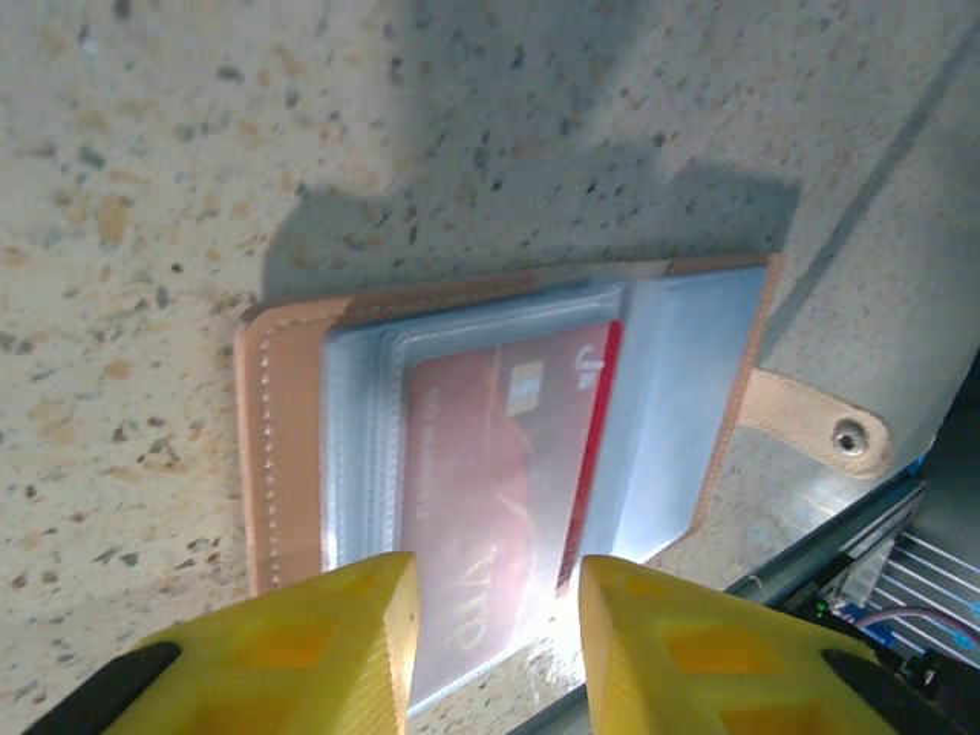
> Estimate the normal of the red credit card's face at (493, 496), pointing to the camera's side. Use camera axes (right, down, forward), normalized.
[0.62, 0.37, -0.69]
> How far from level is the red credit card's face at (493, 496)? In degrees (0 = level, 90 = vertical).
1 degree
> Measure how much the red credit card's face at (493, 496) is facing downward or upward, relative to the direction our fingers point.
1 degree down
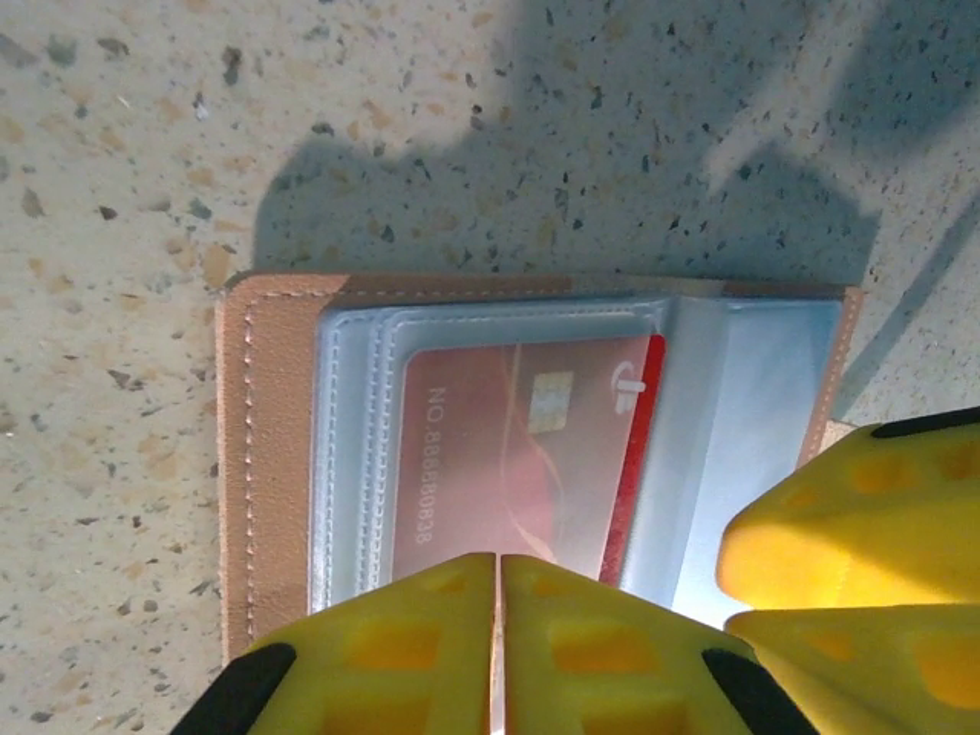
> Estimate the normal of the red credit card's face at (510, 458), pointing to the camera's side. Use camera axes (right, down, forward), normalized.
[0.52, 0.28, -0.81]
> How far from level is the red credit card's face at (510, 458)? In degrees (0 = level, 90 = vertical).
2 degrees
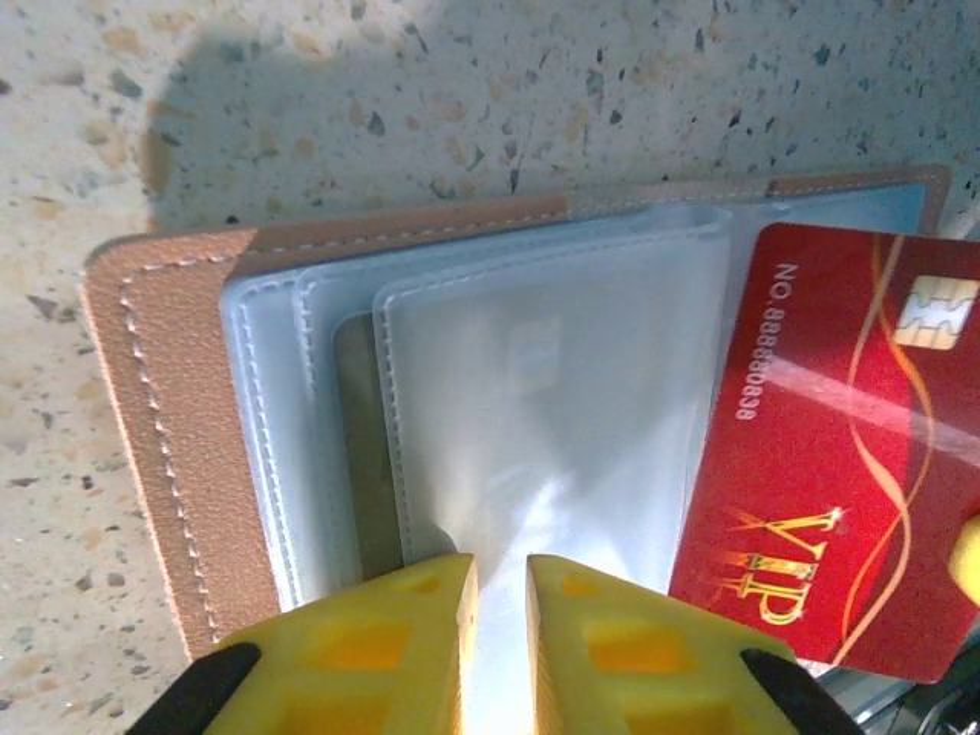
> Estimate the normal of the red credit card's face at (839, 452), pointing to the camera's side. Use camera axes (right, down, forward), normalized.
[-0.22, 0.38, -0.90]
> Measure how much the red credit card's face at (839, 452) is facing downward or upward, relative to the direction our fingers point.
5 degrees up
